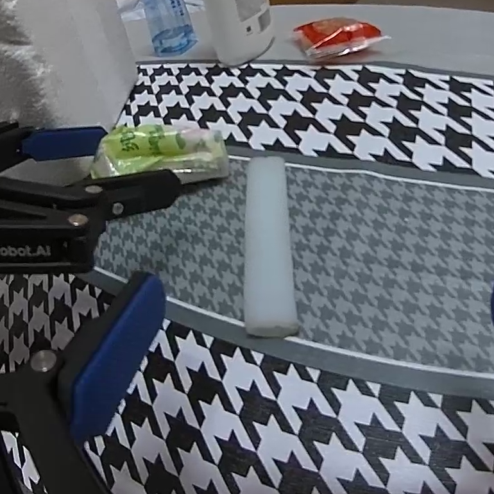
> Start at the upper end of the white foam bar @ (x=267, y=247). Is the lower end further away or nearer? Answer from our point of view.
nearer
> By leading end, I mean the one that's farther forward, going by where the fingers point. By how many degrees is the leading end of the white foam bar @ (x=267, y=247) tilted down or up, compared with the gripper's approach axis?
25 degrees up
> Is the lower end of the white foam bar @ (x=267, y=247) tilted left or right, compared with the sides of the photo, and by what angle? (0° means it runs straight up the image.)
0 degrees
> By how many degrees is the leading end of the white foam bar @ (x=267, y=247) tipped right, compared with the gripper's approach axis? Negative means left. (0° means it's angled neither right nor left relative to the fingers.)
-7
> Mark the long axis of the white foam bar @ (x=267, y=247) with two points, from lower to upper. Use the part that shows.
(x=269, y=337) and (x=268, y=157)
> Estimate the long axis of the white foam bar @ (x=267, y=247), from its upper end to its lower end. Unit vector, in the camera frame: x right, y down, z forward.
x=-0.04, y=0.78, z=-0.62
